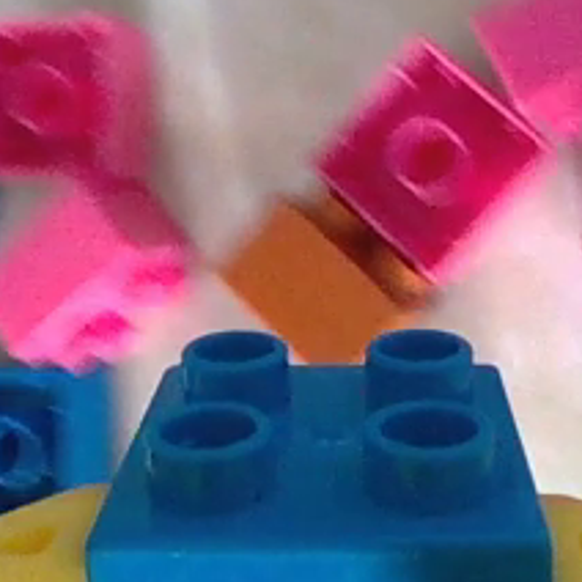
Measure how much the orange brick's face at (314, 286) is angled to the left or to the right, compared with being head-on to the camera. Left by 15 degrees
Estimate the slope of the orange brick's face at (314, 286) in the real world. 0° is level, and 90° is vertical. 1 degree
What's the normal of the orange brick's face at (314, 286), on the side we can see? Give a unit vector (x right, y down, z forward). (-0.27, 0.06, -0.96)
